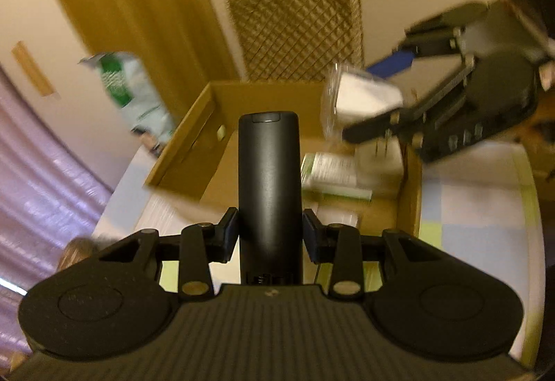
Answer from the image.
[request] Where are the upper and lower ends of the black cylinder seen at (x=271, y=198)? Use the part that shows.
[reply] (x=272, y=111) and (x=270, y=284)
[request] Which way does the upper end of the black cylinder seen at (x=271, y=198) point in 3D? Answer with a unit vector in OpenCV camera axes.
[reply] (0.01, -1.00, 0.05)
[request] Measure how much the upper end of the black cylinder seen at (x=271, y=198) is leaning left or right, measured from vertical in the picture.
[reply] right by 1 degree
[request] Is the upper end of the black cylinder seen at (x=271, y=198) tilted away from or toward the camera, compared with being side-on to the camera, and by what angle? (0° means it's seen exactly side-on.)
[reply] away from the camera by 1 degree
